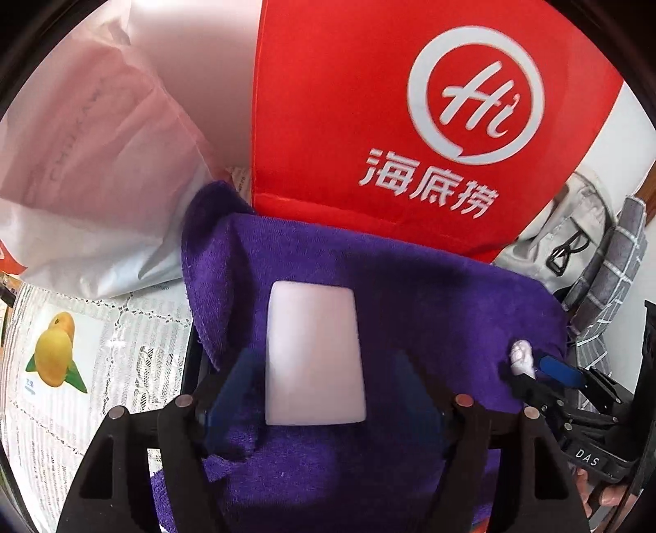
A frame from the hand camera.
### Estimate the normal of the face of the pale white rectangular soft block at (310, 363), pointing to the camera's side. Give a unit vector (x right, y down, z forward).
x=0.21, y=-0.49, z=-0.85

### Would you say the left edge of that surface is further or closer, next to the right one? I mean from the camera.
closer

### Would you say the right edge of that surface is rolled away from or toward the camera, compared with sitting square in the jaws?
away from the camera

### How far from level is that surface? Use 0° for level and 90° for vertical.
5 degrees

